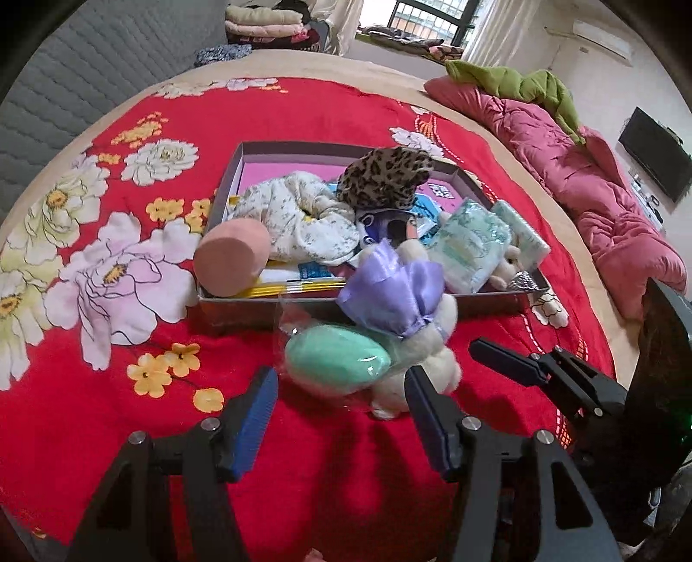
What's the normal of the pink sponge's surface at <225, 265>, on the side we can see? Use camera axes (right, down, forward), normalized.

x=0.21, y=0.46, z=-0.86

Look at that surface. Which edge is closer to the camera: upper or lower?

The upper edge.

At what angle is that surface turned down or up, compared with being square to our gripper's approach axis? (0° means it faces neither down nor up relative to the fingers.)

17 deg down.

